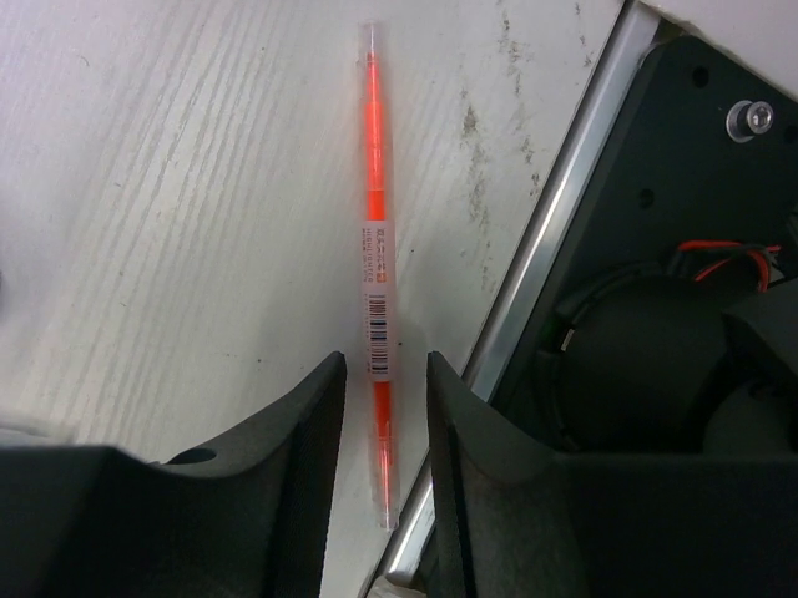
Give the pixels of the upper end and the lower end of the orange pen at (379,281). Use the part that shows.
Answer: (371,23) and (387,529)
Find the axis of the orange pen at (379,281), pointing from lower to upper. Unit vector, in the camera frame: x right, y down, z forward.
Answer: (-0.02, -0.99, -0.17)
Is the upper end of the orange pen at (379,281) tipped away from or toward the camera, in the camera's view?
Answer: Toward the camera
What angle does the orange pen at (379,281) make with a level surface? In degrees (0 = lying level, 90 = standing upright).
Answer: 1°
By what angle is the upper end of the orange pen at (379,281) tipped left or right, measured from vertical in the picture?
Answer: Left by 2°
